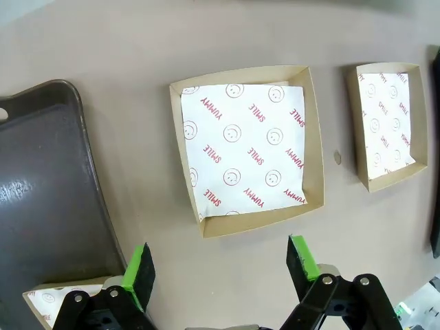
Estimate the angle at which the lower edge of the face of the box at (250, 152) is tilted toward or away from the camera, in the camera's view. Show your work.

Normal (right, down, forward): (0.17, 0.19, -0.97)
Result: 9° away

